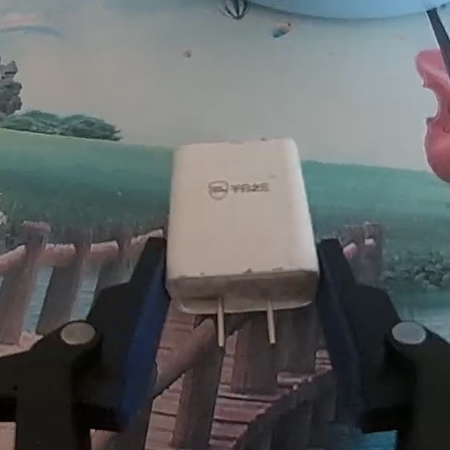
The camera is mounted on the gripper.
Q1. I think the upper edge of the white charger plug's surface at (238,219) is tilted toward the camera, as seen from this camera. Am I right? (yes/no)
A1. No

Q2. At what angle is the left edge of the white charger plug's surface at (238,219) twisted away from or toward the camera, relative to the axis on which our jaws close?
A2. 2° away

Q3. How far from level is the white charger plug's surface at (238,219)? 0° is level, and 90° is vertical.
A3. 4°

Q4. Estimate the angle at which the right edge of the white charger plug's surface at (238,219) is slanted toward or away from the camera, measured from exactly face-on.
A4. 3° toward

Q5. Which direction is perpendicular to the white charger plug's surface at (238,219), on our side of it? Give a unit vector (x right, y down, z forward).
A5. (-0.07, -0.49, -0.87)

